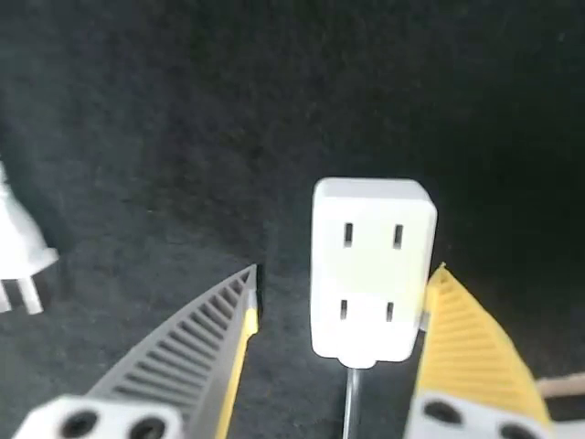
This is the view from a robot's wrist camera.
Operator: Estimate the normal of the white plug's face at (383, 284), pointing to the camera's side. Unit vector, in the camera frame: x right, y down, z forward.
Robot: x=-0.08, y=0.48, z=-0.88
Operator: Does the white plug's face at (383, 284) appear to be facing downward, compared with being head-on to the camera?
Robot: yes
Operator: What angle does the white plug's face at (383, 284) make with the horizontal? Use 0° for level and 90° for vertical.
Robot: 12°
